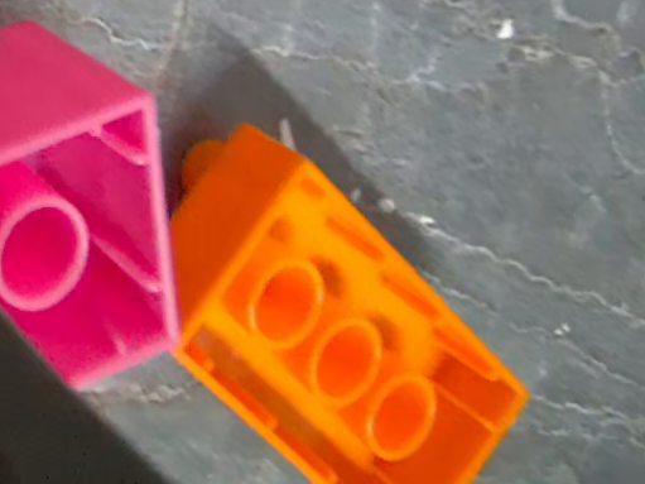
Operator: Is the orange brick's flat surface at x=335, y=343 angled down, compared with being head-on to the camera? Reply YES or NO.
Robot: YES
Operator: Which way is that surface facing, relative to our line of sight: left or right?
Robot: Right
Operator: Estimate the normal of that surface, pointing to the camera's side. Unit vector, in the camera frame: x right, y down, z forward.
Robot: (0.74, 0.49, -0.47)
